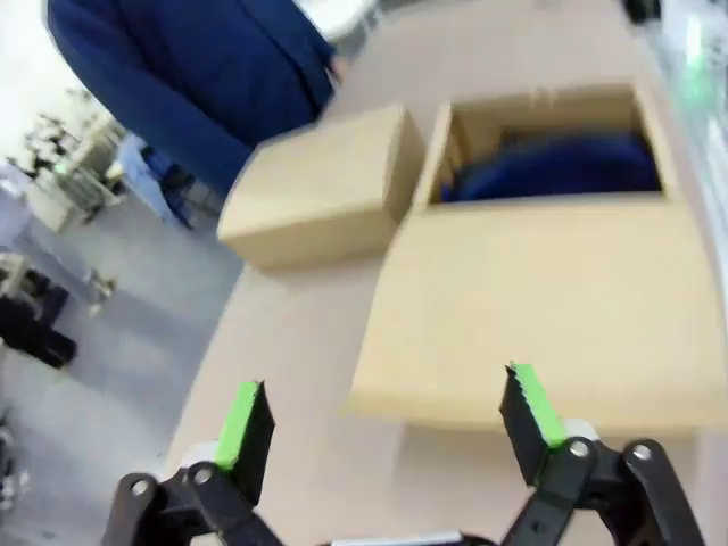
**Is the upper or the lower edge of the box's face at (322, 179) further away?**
Upper.

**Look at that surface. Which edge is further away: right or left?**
Left.

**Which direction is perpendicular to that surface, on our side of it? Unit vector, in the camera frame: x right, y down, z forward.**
[-0.43, -0.55, -0.71]

